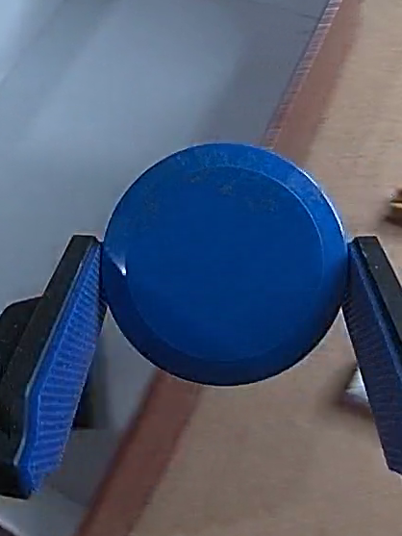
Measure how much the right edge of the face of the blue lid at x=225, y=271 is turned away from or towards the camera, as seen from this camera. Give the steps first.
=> Normal (right, down, forward): x=-0.09, y=0.03, z=-1.00
Result: Towards by 3 deg.
